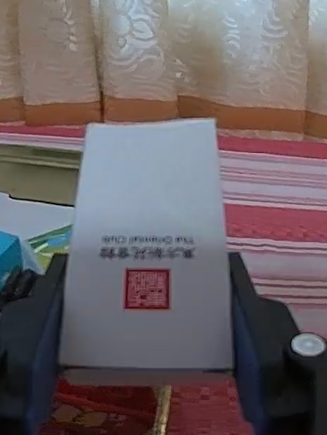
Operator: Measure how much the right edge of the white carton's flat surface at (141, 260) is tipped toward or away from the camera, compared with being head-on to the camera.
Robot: Toward by 2 deg
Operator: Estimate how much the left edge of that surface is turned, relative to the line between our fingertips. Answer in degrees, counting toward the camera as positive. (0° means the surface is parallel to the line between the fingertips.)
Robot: -2
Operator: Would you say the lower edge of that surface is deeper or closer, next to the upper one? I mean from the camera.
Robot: Closer
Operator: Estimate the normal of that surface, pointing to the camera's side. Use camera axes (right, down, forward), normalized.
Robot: (0.01, -0.50, -0.86)
